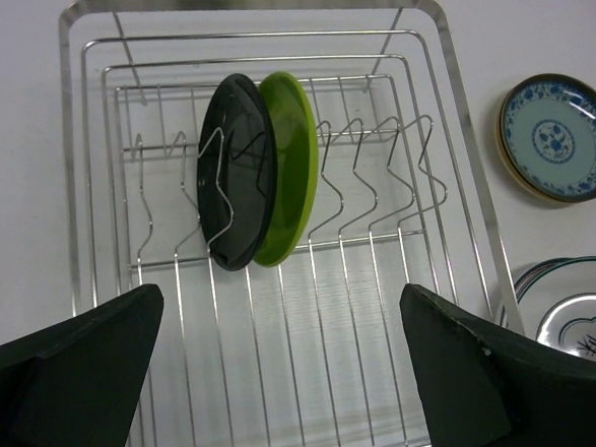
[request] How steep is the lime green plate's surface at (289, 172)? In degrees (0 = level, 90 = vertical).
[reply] 70°
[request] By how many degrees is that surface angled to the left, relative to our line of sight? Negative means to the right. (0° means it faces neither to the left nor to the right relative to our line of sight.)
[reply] 63
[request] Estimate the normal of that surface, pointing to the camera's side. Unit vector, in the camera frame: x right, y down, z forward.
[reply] (-0.87, -0.04, -0.48)
